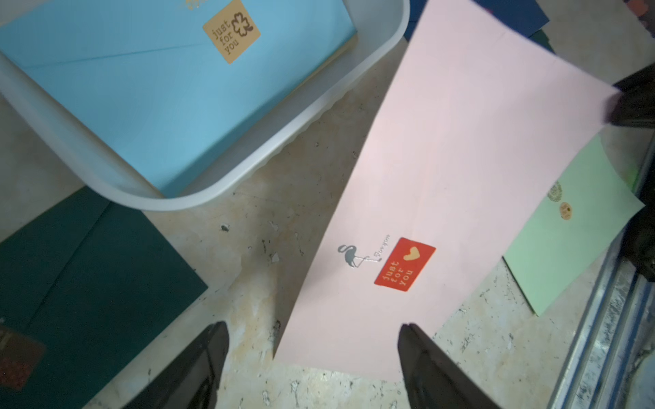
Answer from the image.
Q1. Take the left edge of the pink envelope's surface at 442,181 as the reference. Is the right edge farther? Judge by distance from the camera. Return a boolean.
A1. true

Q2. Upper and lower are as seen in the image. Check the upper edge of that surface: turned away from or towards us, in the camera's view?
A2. towards

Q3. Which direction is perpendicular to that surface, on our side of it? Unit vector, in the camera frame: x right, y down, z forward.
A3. x=0.14, y=0.44, z=-0.89

